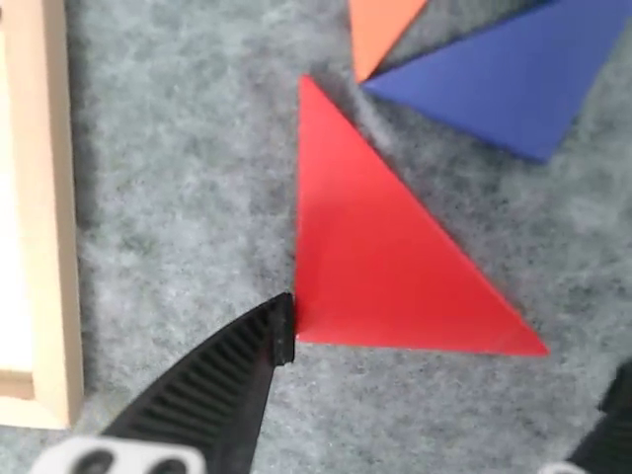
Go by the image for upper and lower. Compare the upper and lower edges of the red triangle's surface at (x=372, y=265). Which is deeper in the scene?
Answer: lower
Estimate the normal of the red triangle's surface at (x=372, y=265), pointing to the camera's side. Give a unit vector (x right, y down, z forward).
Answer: (-0.09, 0.29, -0.95)
